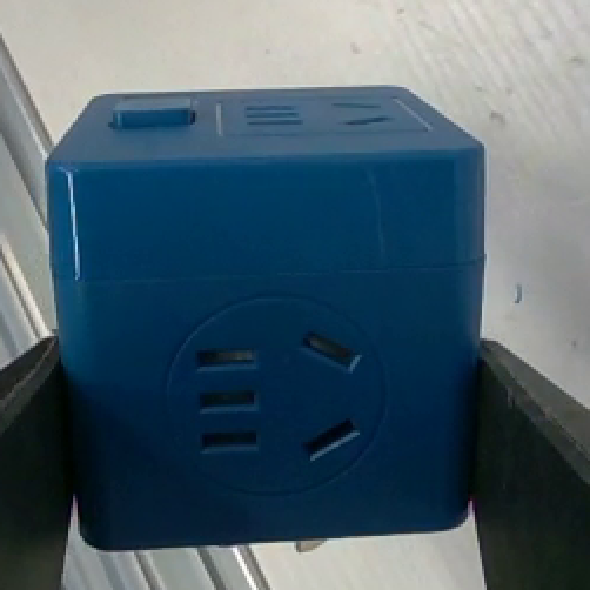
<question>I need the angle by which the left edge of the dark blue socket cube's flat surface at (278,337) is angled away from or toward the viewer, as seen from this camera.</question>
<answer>Toward the viewer by 5 degrees.</answer>
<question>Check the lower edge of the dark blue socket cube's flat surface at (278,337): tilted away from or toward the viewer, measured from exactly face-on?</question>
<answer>Away from the viewer.</answer>
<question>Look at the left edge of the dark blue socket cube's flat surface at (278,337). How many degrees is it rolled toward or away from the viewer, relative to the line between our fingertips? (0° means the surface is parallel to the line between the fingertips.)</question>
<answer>Toward the viewer by 6 degrees.</answer>
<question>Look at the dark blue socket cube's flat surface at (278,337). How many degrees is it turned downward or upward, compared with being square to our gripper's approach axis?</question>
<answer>Upward by 39 degrees.</answer>
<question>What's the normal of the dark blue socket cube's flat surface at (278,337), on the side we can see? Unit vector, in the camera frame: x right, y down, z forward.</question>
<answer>(0.11, 0.25, -0.96)</answer>
